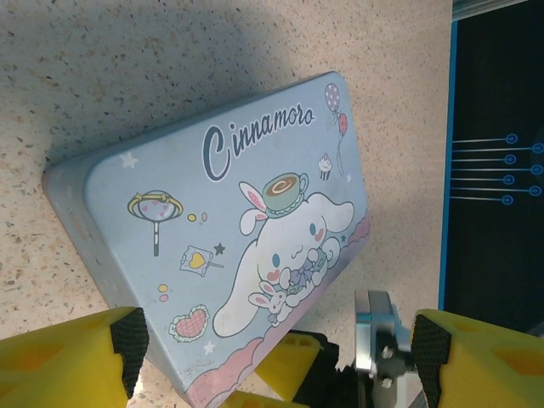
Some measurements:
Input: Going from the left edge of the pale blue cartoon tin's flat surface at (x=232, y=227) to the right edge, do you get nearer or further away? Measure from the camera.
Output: further away
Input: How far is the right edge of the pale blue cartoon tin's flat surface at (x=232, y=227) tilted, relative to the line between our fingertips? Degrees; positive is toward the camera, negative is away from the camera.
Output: -47
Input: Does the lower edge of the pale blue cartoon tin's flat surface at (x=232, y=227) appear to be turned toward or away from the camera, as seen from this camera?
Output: away
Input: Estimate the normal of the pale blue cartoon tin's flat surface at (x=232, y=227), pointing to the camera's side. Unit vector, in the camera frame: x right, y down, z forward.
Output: (0.71, 0.08, -0.70)
